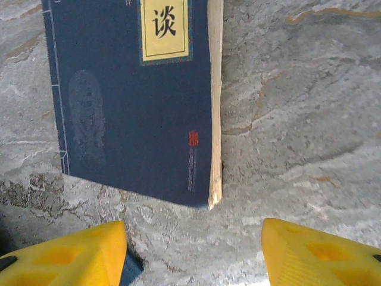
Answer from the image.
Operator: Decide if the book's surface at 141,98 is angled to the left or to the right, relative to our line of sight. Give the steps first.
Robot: Normal (right, down, forward): (-0.48, 0.16, -0.86)
Result: Left
